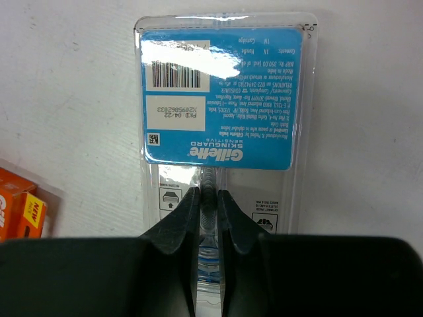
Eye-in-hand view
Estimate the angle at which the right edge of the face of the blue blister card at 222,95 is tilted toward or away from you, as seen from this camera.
Toward me by 6°
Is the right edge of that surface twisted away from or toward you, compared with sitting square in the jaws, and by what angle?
Toward me by 9°
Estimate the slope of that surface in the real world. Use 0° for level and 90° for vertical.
1°
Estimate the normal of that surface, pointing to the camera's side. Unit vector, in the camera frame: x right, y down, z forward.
[-0.15, 0.26, -0.96]
